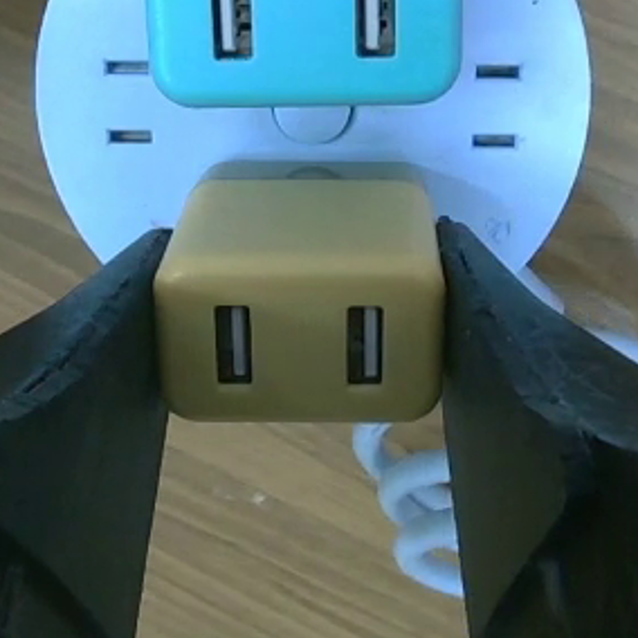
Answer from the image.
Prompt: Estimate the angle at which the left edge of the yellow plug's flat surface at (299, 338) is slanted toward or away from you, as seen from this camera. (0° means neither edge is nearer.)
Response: 3° away from me

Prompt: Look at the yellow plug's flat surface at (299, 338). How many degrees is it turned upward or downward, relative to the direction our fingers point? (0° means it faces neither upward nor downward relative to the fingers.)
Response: 32° upward

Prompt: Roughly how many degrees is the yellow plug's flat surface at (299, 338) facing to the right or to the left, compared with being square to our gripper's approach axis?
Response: 0°

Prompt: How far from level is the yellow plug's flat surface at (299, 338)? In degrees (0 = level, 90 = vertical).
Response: 11°

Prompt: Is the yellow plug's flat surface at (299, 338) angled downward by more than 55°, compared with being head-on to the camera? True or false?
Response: false

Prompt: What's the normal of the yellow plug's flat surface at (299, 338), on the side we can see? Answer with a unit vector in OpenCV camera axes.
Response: (-0.02, 0.49, -0.87)

